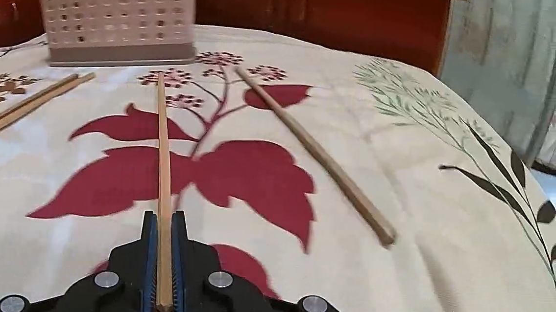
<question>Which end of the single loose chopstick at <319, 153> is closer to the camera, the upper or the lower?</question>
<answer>the lower end</answer>
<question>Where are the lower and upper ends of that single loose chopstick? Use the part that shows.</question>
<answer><392, 244> and <236, 69></answer>
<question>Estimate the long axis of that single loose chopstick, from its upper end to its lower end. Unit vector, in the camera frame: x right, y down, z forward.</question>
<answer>(0.43, 0.57, -0.70)</answer>
